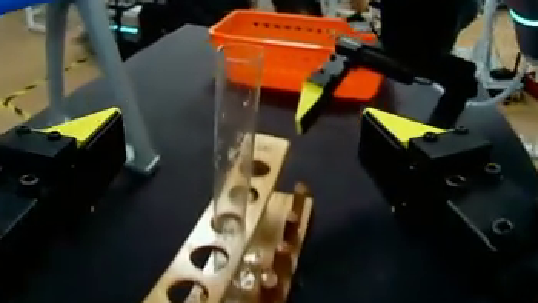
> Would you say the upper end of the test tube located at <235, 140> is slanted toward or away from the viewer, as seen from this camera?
Toward.
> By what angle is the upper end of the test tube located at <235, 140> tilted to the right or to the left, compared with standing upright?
Right by 2 degrees.
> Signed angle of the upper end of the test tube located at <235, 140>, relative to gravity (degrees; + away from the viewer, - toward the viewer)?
2
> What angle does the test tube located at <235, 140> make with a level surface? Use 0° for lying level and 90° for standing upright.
87 degrees.
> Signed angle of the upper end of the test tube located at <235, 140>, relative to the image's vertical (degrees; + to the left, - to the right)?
-3
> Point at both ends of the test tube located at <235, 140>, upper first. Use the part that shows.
<241, 44> and <230, 235>
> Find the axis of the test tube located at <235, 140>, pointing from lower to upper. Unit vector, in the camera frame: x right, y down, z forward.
[0.09, -0.78, -0.62]
